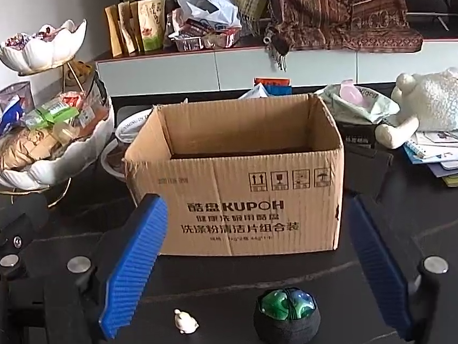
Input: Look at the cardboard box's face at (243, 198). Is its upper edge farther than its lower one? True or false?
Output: False.
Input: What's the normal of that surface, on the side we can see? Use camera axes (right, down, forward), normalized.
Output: x=-0.10, y=0.59, z=-0.80
